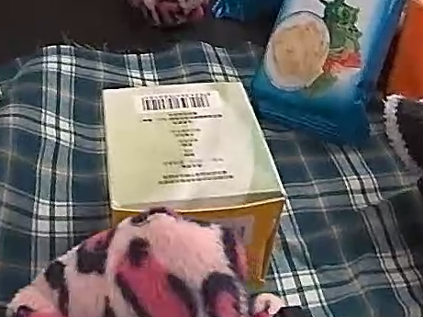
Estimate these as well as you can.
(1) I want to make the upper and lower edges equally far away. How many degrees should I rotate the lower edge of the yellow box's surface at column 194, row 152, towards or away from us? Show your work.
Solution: Normal (right, down, forward): [0.08, -0.72, -0.69]
Result: Turn it 47° away from us
